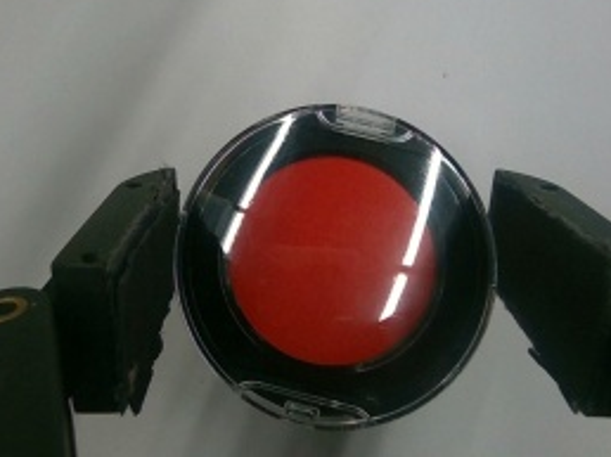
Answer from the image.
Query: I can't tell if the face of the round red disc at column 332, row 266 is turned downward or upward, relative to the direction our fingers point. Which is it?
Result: upward
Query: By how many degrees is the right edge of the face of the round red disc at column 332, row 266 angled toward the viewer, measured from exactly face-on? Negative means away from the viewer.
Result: -5
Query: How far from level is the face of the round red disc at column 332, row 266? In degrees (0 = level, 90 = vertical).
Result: 5 degrees
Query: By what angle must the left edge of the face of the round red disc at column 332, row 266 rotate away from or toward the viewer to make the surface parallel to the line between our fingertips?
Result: 0 degrees
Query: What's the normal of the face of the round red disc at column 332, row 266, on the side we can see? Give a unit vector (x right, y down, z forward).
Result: [0.04, -0.15, -0.99]
